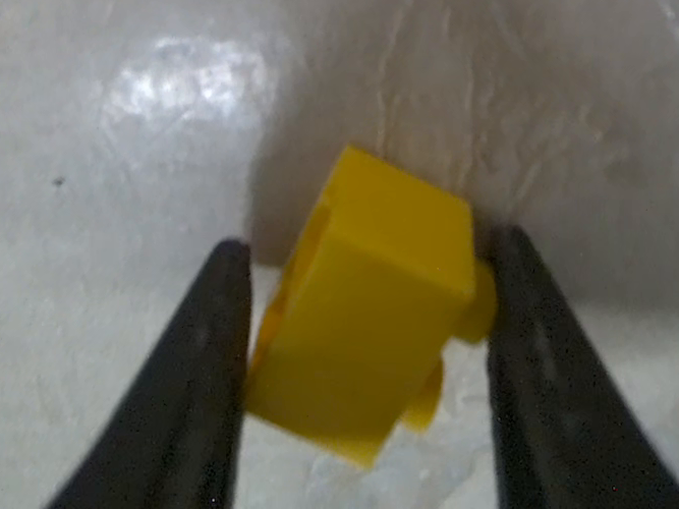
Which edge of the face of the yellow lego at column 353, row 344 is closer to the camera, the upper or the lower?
the upper edge
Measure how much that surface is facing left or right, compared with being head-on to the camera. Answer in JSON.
{"direction": "left", "degrees": 10}
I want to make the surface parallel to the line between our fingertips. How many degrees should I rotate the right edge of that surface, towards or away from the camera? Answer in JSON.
{"turn": "away", "degrees": 6}
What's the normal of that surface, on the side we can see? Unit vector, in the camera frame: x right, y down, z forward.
[-0.14, 0.66, -0.74]
